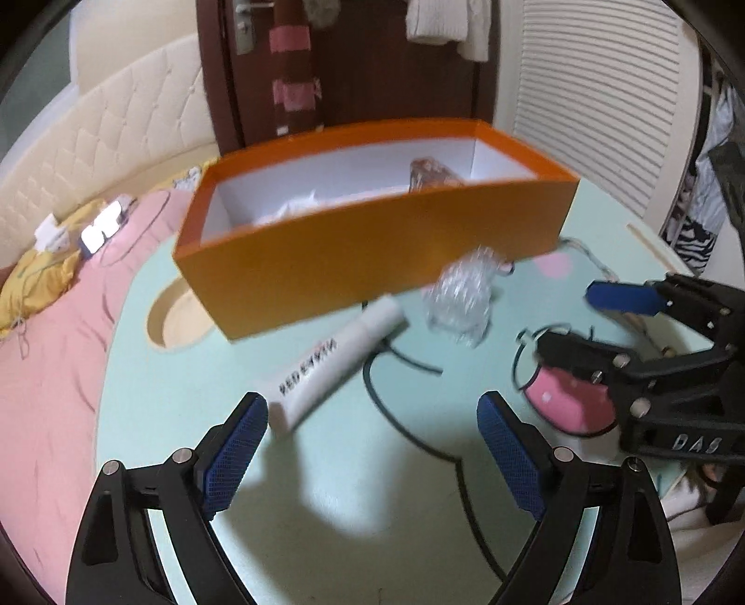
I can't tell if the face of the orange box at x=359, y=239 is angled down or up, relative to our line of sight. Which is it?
down

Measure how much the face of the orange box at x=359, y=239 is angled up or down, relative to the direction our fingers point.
37 degrees down

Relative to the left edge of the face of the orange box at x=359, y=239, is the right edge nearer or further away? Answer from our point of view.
further away

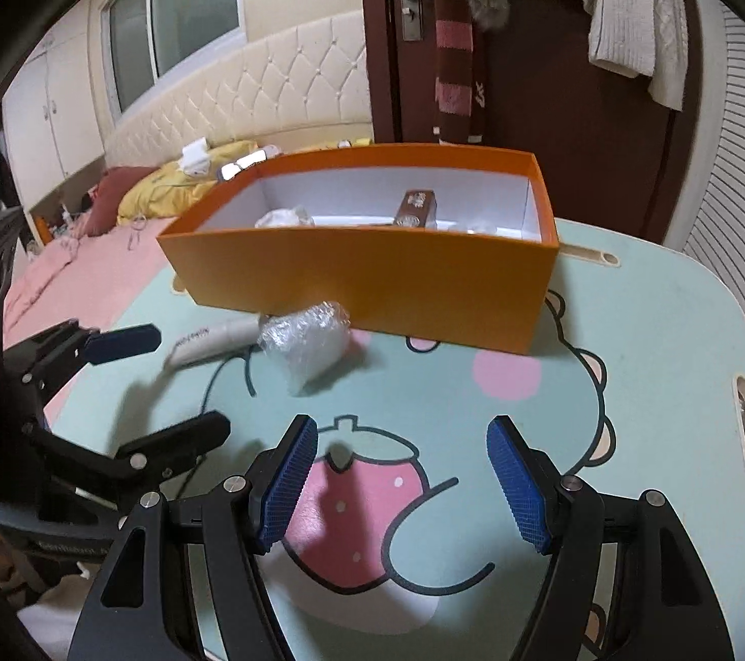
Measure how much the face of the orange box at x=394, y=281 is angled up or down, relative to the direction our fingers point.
38 degrees down

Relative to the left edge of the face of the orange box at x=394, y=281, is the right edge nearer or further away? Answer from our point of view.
nearer

